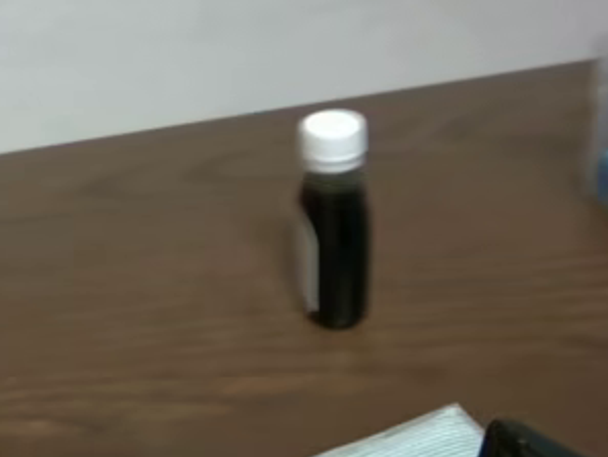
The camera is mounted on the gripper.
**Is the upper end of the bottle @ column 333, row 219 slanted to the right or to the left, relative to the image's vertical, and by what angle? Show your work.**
Ends: upper column 330, row 110; lower column 337, row 328
Result: left by 2 deg

